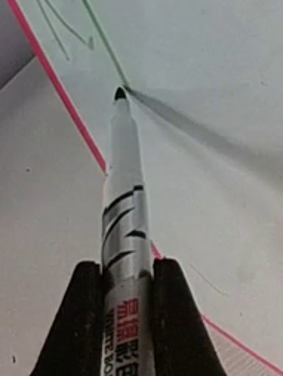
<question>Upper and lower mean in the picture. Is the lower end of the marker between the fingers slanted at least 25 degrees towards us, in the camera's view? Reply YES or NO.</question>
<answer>YES</answer>
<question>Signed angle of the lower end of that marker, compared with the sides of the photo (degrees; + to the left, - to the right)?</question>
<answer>-1</answer>
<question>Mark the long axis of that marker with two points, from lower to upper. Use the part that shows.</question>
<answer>(x=128, y=375) and (x=124, y=87)</answer>
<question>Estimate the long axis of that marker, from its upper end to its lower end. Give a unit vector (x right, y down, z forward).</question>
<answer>[0.03, 0.69, -0.72]</answer>
